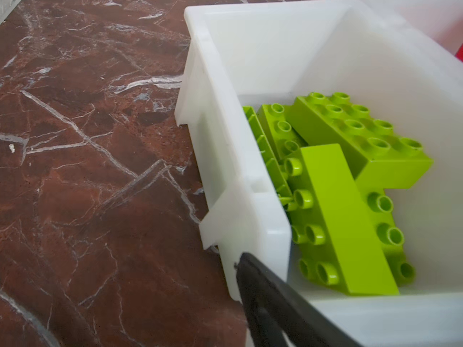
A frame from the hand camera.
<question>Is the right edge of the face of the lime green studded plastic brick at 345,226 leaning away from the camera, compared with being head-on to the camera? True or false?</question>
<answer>true</answer>
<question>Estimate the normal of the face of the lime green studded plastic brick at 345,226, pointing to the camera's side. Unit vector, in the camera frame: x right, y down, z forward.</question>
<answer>[0.25, -0.22, -0.94]</answer>
